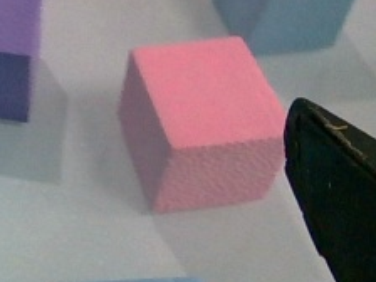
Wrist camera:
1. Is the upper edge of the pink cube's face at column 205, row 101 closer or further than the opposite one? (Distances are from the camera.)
Further.
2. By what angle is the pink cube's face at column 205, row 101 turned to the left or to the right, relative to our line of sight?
12° to the right.
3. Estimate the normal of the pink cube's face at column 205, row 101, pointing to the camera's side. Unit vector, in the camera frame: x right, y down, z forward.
[0.15, -0.55, -0.82]
